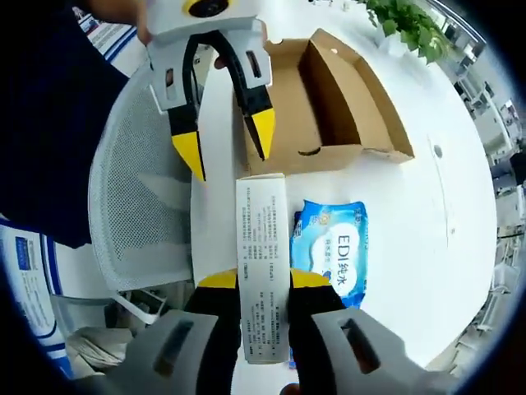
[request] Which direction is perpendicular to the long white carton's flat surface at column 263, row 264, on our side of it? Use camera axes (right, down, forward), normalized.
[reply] x=-0.05, y=-0.22, z=-0.97
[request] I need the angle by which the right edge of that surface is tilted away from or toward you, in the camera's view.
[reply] toward me by 2°
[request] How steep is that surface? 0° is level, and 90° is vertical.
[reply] 3°
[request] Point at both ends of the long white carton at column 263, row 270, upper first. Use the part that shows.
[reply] column 259, row 173 and column 268, row 363
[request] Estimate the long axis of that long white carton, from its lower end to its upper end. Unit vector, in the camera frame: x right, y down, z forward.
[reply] x=-0.04, y=-0.97, z=0.22
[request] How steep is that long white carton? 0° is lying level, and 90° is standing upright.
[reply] 1°
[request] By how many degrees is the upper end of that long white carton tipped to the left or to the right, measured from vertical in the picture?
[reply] to the left by 3°
